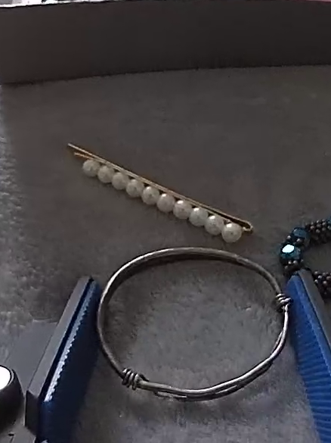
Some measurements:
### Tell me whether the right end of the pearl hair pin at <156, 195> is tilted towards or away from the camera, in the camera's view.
Towards the camera

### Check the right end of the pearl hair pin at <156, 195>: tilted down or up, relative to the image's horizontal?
Down

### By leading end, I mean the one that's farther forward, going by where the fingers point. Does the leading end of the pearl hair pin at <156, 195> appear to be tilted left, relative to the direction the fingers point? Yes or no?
Yes

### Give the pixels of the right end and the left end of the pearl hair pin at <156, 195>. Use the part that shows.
<249, 237> and <65, 152>

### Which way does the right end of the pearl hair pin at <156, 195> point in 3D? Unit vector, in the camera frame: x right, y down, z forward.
(0.87, 0.41, -0.27)

